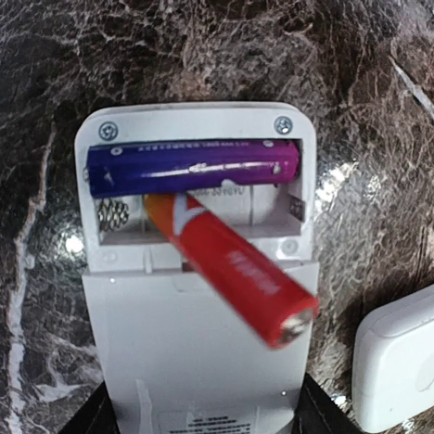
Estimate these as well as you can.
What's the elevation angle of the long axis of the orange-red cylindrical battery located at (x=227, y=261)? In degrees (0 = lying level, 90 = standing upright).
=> 59 degrees.
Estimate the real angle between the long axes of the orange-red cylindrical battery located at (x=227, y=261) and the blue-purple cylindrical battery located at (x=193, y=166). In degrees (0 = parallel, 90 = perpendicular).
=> 67 degrees.
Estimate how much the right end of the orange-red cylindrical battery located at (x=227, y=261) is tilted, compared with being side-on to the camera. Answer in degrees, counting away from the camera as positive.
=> -45
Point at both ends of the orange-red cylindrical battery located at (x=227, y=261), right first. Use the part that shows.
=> (x=301, y=332) and (x=152, y=189)
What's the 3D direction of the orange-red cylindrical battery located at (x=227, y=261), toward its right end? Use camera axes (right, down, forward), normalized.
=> x=0.53, y=0.44, z=-0.72
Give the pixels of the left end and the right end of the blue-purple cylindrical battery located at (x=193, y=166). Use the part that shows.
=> (x=87, y=175) and (x=299, y=161)
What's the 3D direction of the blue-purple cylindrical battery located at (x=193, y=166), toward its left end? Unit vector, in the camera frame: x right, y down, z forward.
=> x=-0.99, y=0.08, z=-0.14
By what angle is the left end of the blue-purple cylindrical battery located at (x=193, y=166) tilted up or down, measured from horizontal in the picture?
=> 4 degrees down.
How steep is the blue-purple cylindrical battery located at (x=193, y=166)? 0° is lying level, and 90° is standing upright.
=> 3 degrees.
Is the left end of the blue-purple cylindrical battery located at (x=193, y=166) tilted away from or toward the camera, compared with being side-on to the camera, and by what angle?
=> 5 degrees toward.
